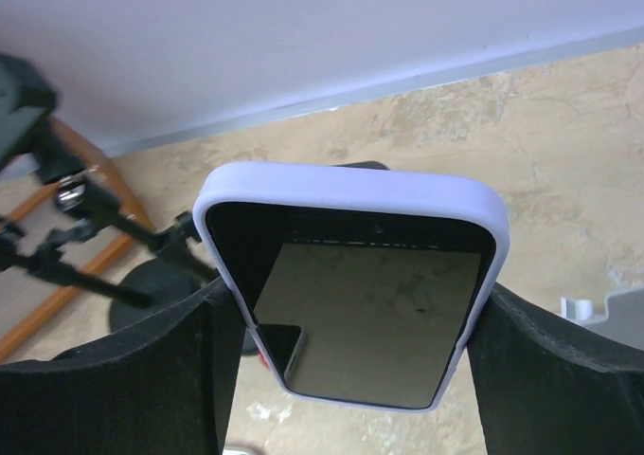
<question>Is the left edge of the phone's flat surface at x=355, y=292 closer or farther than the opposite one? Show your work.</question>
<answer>Normal (right, down, forward): x=-0.17, y=0.77, z=-0.62
Result: Farther.</answer>
